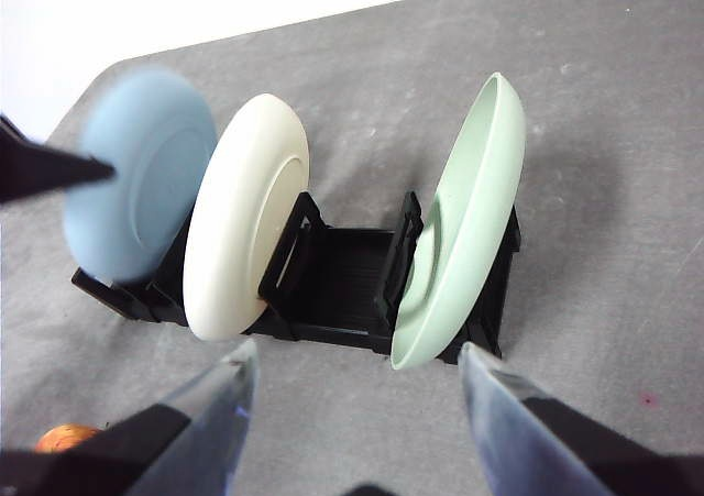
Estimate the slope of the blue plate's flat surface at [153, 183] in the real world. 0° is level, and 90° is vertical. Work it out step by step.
Normal (right, down, forward): x=0.93, y=0.31, z=-0.17
Up: x=-0.37, y=-0.56, z=-0.74
Result: 67°
